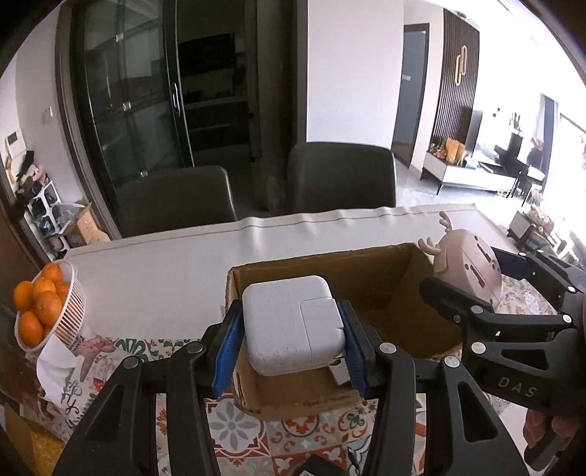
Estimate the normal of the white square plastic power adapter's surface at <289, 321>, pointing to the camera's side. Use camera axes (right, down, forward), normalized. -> x=-0.01, y=-0.68, z=-0.73
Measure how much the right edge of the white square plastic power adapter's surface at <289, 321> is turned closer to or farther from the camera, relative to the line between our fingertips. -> closer by 2 deg
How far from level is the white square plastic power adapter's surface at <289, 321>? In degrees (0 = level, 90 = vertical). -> 6 deg
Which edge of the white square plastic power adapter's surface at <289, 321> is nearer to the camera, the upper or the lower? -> lower
